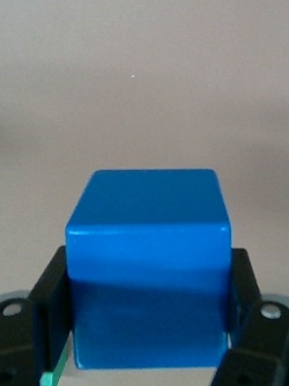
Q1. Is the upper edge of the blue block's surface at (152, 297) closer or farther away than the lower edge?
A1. closer

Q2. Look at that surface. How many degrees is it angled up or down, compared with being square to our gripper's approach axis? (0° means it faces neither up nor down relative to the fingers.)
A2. down by 4 degrees

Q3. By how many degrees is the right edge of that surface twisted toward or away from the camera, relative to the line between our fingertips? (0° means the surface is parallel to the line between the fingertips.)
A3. away from the camera by 1 degree

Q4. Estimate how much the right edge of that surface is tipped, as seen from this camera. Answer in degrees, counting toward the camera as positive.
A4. 3

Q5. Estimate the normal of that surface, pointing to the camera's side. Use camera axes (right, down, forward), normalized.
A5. (-0.06, 0.35, -0.93)

